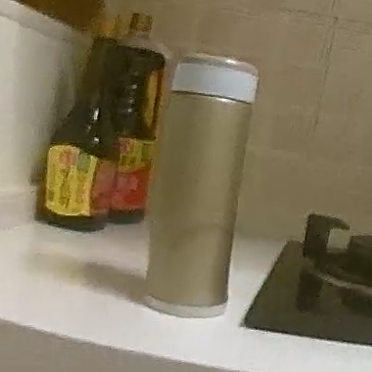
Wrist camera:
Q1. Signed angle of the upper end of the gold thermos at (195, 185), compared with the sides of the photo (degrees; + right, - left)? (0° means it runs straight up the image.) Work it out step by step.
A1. Ends: upper (216, 55); lower (183, 316)
Result: 7

